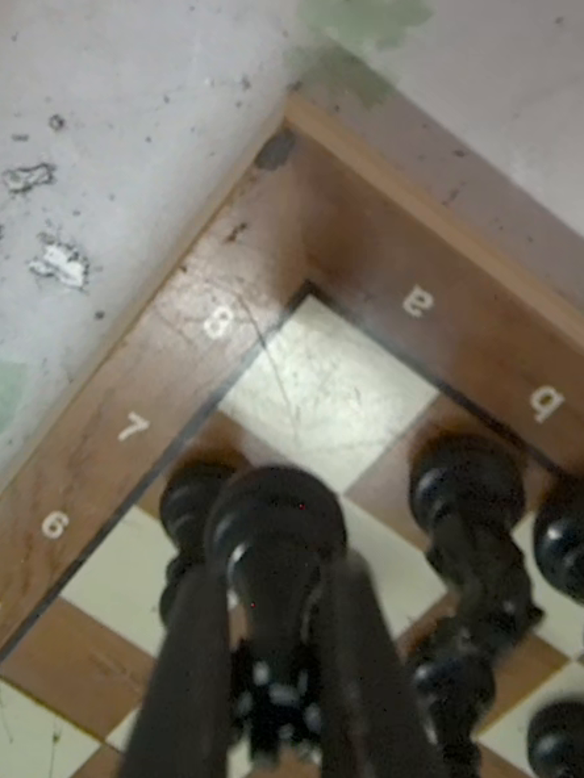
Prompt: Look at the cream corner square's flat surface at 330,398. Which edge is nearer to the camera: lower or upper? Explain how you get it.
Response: Normal (right, down, forward): [-0.09, 0.59, -0.80]
Result: the upper edge

